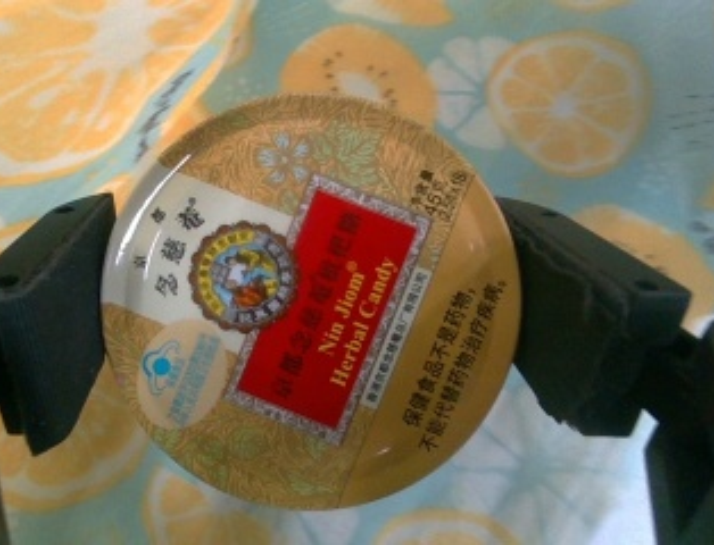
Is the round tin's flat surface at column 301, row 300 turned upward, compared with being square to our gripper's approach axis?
Yes.
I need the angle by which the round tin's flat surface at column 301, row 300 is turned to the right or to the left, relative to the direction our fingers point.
0 degrees.
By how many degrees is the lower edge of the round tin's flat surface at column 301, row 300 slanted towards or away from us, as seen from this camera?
Away from us by 5 degrees.
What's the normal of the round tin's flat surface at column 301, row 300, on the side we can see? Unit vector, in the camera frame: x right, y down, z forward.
x=0.18, y=0.03, z=-0.98
